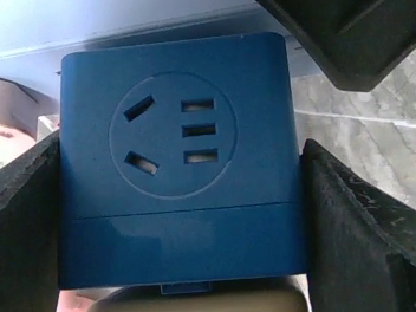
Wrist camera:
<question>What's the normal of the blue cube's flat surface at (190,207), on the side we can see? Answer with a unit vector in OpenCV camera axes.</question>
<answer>[-0.08, -0.12, -0.99]</answer>
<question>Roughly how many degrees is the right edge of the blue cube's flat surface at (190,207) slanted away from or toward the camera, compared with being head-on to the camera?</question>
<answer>toward by 6°</answer>
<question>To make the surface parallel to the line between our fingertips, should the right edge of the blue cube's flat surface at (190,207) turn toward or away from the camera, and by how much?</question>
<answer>turn it away from the camera by 4°</answer>
